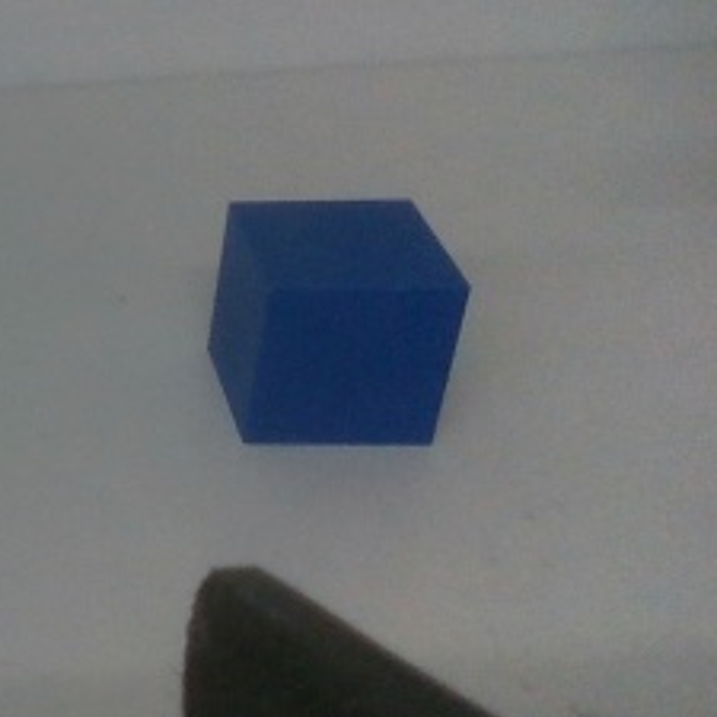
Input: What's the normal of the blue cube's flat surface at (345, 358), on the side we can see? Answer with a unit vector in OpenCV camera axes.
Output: (0.22, 0.56, -0.80)
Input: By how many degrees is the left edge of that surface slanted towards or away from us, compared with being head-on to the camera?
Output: Towards us by 15°
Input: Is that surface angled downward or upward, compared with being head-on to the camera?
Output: Downward
